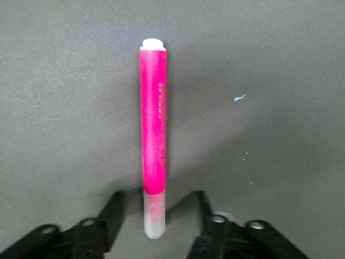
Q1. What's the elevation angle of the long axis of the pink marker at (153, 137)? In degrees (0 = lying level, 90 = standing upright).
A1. 1°.

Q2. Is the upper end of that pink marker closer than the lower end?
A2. Yes.

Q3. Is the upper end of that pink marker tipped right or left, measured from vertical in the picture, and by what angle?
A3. Left by 1°.

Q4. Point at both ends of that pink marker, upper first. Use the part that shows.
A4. (152, 39) and (155, 238)

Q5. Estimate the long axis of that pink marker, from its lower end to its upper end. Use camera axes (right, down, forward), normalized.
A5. (0.01, -0.97, -0.25)

